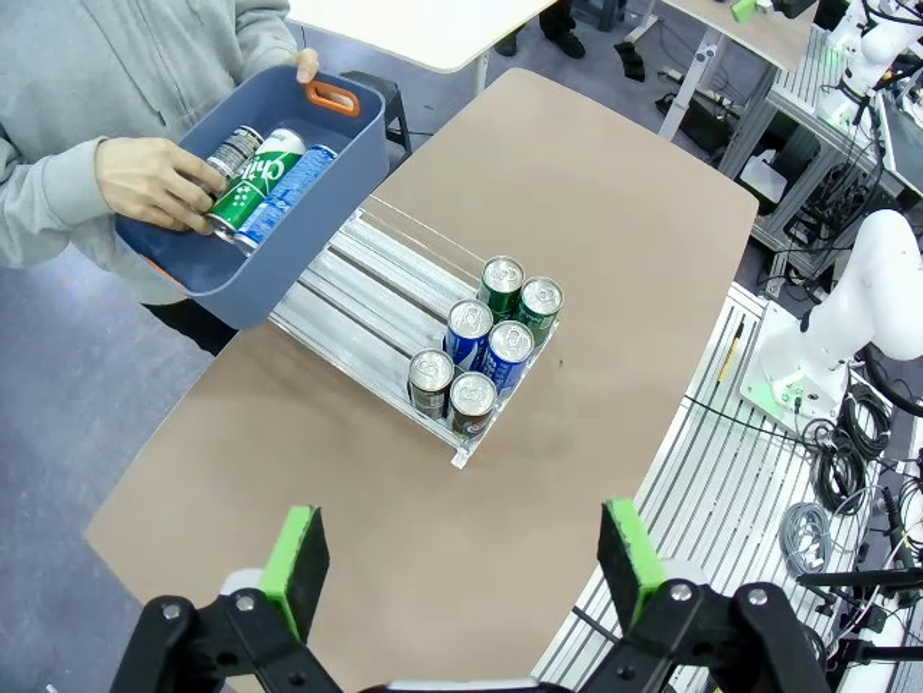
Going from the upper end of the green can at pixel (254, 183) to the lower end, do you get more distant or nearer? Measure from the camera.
Nearer
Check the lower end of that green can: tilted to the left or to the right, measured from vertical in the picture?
Left
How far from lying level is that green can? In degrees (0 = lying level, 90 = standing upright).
2°
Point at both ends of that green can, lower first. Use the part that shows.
(215, 233) and (295, 133)
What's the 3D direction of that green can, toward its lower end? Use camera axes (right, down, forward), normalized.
x=-0.40, y=0.83, z=-0.38
